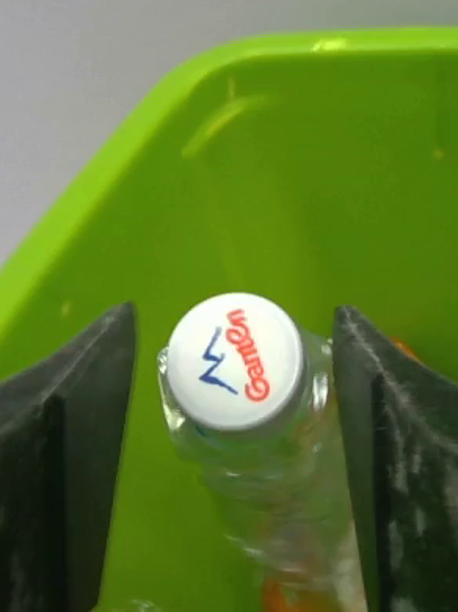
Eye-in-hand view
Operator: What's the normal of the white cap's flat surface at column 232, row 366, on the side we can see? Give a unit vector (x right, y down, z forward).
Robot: [-0.18, -0.43, -0.89]
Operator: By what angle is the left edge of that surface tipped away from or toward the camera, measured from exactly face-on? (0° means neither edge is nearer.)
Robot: 11° away
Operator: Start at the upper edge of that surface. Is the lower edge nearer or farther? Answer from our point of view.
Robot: nearer
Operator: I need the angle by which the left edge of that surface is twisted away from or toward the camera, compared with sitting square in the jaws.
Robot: 6° away
